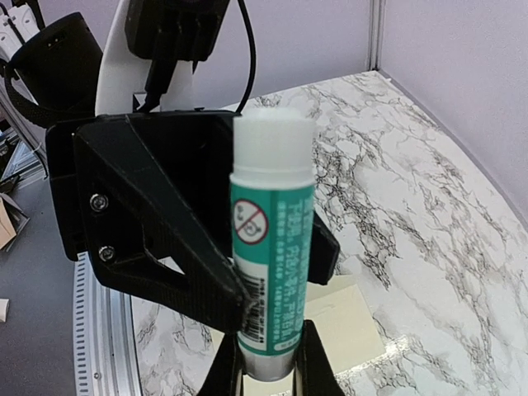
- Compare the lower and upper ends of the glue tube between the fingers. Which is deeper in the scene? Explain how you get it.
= Ends: lower (x=273, y=381); upper (x=272, y=108)
Axis, upper to lower (right, down, forward): (0.02, 0.95, 0.30)
Result: Lower.
